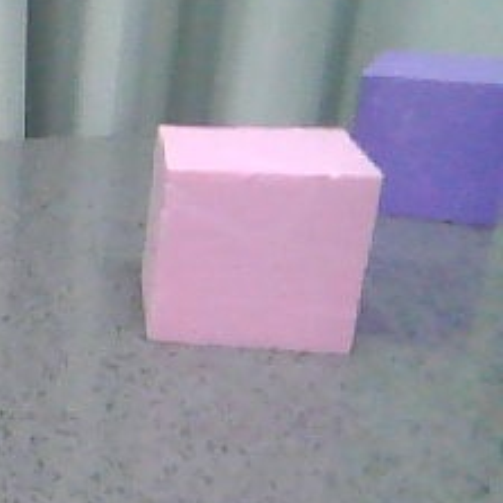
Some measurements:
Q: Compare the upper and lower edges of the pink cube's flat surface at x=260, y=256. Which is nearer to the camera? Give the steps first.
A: Normal (right, down, forward): [0.09, 0.32, -0.94]
Result: Upper
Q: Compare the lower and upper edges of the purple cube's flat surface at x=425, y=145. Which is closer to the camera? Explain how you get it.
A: Normal (right, down, forward): [-0.23, 0.29, -0.93]
Result: Upper
